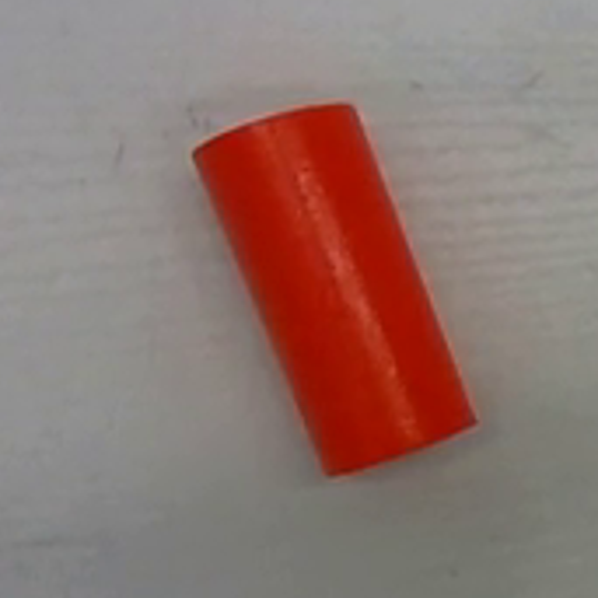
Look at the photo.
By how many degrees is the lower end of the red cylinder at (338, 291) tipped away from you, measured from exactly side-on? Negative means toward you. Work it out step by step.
Ends: lower (408, 450); upper (262, 118)
Axis, upper to lower (right, down, forward): [0.37, 0.93, -0.04]
Result: -2
